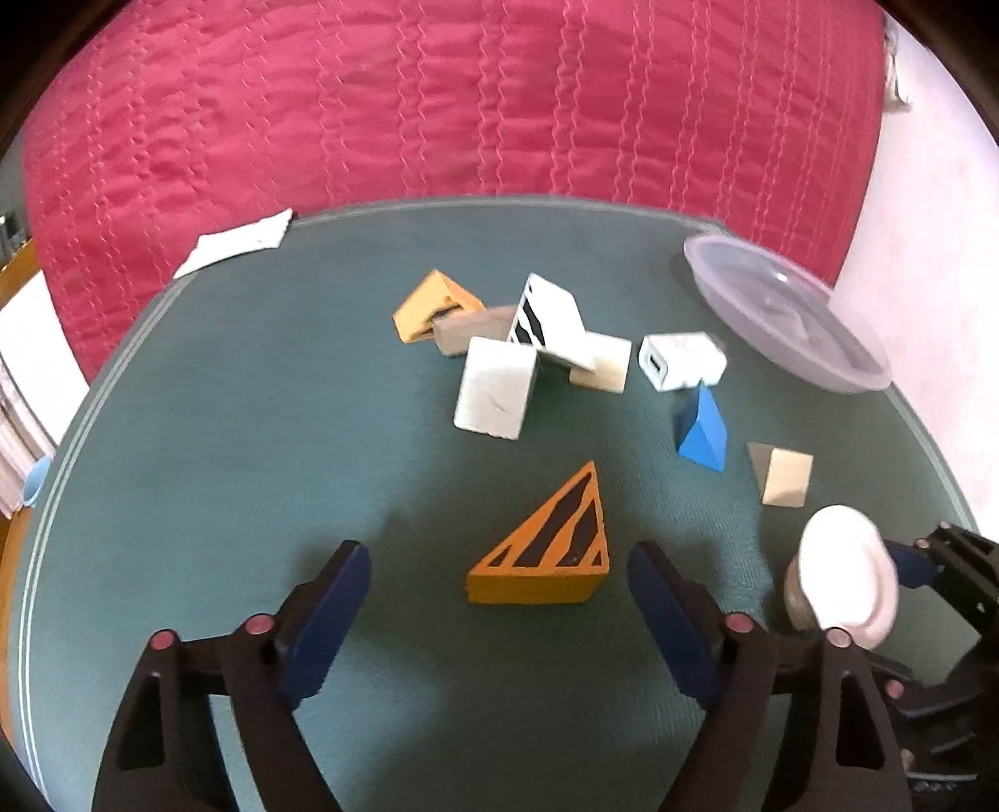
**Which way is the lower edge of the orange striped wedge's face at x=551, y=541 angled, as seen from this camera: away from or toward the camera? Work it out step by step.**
Normal (right, down, forward): x=0.05, y=-0.71, z=-0.71
Result: Toward the camera

